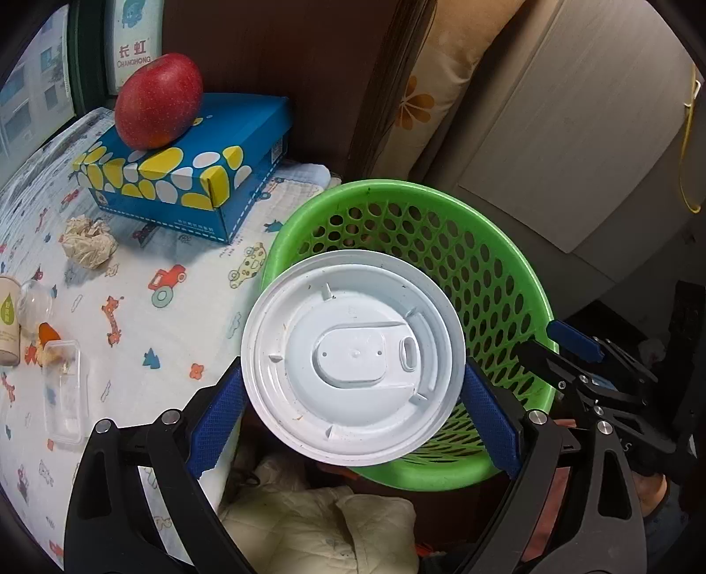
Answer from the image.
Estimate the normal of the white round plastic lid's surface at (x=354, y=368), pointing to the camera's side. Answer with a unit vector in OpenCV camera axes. x=0.03, y=-0.50, z=-0.87
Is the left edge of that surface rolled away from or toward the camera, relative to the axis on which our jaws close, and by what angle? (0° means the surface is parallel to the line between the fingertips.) toward by 1 deg
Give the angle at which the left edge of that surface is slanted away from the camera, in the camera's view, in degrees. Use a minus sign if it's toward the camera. -2
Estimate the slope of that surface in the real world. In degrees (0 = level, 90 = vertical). 8 deg
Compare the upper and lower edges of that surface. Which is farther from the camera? upper
